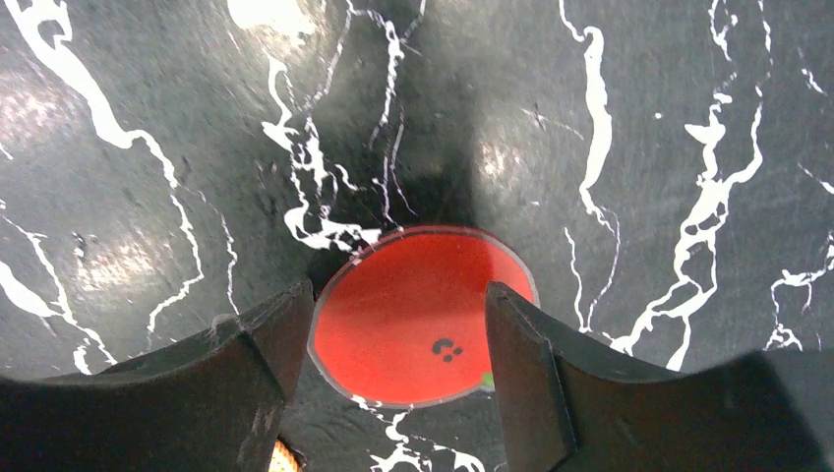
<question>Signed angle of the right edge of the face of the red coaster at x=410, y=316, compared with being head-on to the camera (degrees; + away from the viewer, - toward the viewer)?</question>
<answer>4</answer>
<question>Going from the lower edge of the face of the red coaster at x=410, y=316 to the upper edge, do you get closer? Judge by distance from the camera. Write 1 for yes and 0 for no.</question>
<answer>1</answer>
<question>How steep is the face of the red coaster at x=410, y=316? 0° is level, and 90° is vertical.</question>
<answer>1°</answer>
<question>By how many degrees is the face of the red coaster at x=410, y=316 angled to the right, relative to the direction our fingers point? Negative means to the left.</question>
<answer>3</answer>
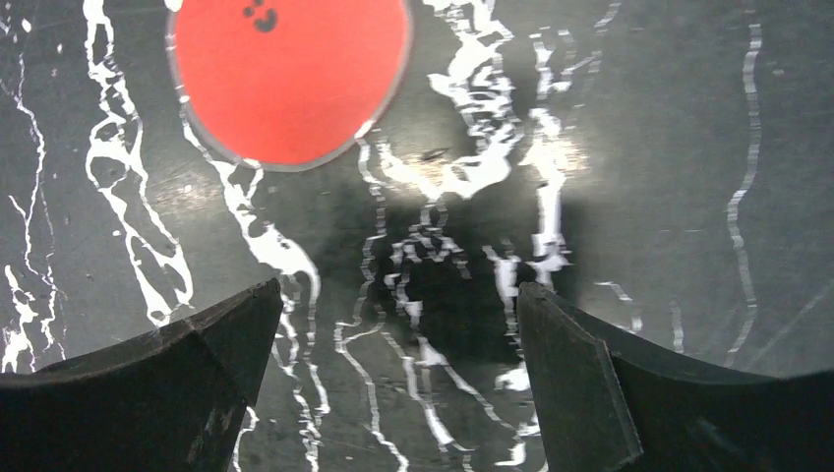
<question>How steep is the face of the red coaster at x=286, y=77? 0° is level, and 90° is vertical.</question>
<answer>0°</answer>
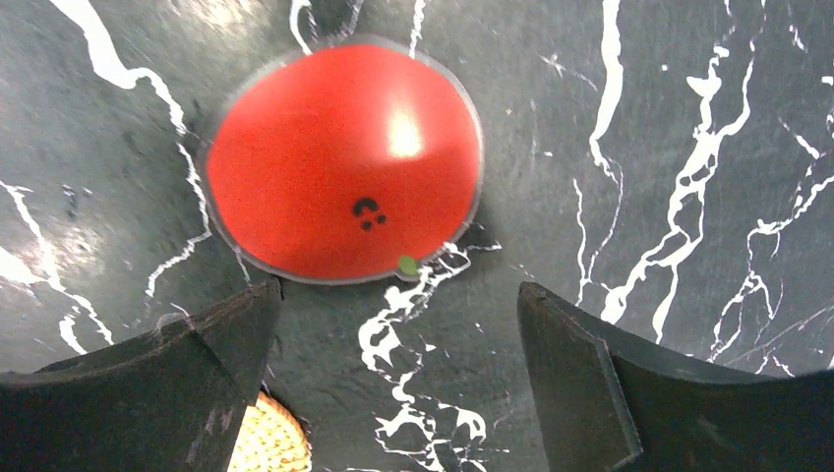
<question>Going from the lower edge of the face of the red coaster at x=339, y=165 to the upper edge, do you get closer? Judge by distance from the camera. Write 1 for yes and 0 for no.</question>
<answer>1</answer>
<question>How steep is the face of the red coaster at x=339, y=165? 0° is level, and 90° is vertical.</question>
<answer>1°</answer>
